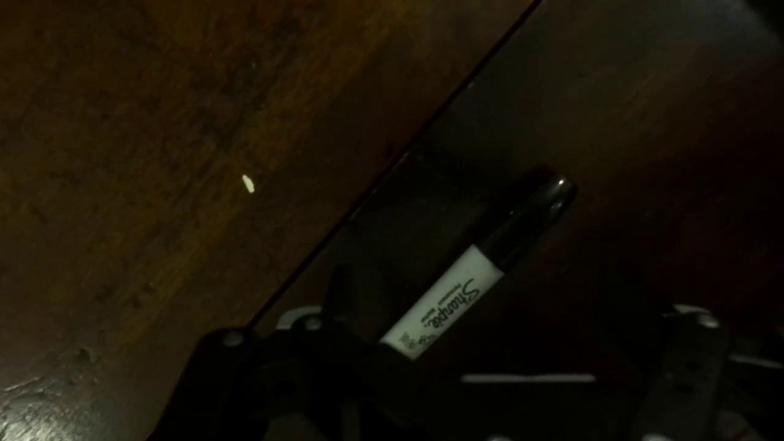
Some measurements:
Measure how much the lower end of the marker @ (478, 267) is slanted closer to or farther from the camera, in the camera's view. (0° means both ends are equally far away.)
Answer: Farther by 7 degrees
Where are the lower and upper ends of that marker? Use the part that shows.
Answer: (396, 357) and (562, 173)
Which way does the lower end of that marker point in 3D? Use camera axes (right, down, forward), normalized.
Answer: x=-0.63, y=0.76, z=0.17
